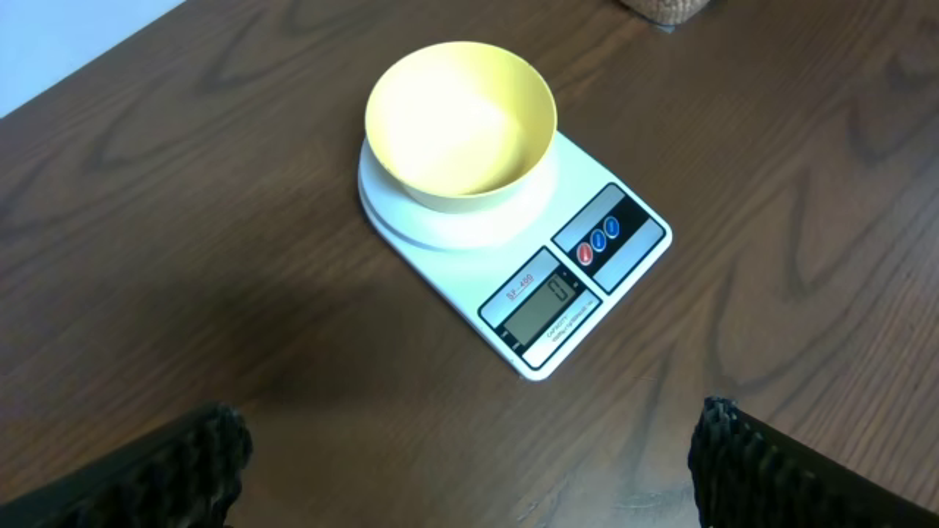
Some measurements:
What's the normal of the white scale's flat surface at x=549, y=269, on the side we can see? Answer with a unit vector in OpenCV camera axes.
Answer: (0.06, -0.31, -0.95)
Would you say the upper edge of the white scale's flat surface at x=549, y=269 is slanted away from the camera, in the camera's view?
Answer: yes
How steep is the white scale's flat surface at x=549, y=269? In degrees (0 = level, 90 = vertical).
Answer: 6 degrees
